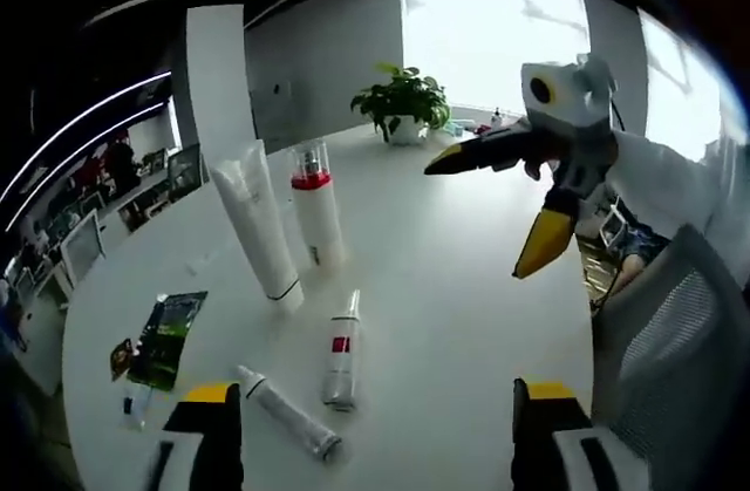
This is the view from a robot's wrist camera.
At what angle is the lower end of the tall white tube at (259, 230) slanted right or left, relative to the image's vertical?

19 degrees right

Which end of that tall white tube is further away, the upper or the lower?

The lower end

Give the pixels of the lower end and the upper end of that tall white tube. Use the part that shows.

(292, 310) and (235, 148)

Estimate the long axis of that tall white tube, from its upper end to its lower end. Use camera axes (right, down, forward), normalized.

[0.08, 0.83, 0.55]

